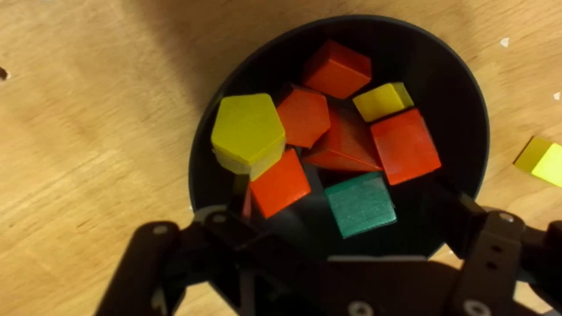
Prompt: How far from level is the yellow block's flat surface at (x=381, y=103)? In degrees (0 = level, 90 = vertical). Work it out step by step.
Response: Normal (right, down, forward): (-0.42, 0.59, -0.69)
Up: (0.14, 0.38, -0.92)
Result: 37°

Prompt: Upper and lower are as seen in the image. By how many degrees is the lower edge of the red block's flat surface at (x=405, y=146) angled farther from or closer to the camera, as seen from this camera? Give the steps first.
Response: Normal (right, down, forward): (-0.25, 0.09, -0.96)
Result: farther by 3°

